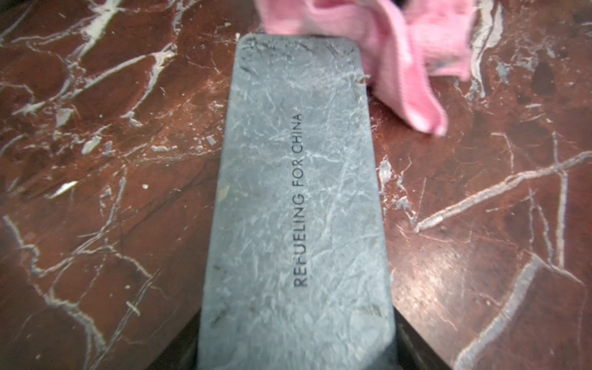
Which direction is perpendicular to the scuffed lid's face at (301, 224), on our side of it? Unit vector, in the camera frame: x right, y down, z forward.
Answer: [0.03, -0.35, -0.94]
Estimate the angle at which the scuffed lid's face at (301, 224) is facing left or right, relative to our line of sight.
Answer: Right by 3 degrees.
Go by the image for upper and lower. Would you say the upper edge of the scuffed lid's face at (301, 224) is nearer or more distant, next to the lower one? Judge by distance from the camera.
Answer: More distant.
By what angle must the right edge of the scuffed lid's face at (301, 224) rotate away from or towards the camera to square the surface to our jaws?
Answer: Turn it towards the camera by 2 degrees.
